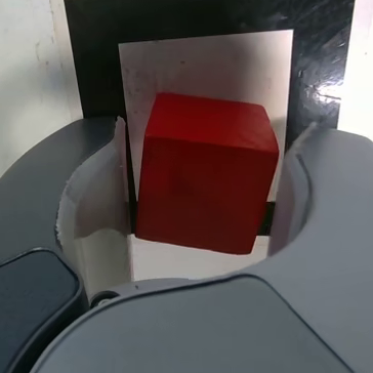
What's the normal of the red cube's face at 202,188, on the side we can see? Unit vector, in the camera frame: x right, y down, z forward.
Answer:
[-0.04, 0.41, -0.91]
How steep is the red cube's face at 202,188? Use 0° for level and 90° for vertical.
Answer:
8°.
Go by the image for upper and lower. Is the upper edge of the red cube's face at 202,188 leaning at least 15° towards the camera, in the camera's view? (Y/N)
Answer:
Y
